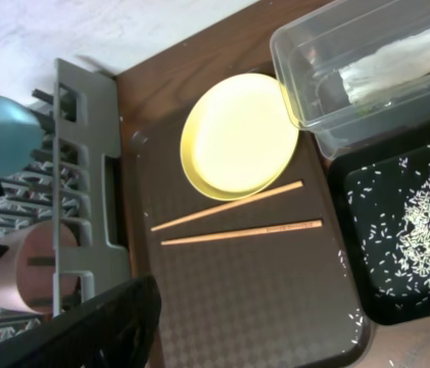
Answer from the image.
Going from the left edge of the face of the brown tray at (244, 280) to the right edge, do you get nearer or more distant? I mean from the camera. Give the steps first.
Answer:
Normal (right, down, forward): [-0.58, -0.23, -0.78]
Result: Nearer.
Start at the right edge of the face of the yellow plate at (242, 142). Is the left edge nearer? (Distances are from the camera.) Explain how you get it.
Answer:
Normal (right, down, forward): [-0.57, -0.23, -0.79]
Result: No.
